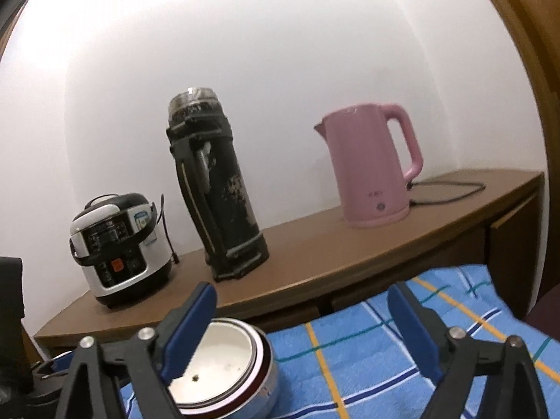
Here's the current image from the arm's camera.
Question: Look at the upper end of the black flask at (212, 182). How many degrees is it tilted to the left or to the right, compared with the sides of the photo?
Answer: 16 degrees left

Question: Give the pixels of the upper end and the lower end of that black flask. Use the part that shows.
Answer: (189, 88) and (244, 275)

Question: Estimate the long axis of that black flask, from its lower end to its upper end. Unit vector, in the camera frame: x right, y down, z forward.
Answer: (-0.29, -0.95, -0.13)

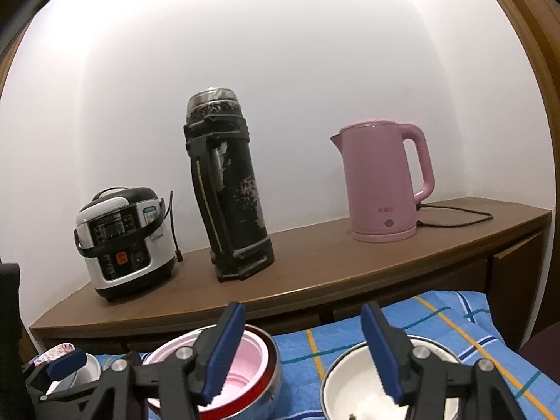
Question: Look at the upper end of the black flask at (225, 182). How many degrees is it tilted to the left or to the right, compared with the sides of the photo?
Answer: 10 degrees left

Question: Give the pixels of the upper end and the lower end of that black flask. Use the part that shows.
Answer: (213, 87) and (246, 278)

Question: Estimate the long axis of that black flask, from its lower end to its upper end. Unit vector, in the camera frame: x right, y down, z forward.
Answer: (-0.17, -0.98, -0.08)

